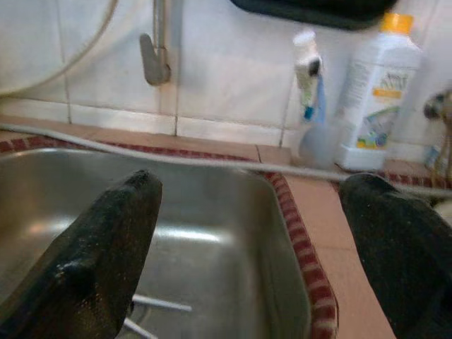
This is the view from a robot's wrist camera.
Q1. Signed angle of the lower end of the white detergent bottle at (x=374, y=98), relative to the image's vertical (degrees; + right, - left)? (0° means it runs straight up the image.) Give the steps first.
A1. Ends: lower (x=355, y=171); upper (x=396, y=13)
Result: -15

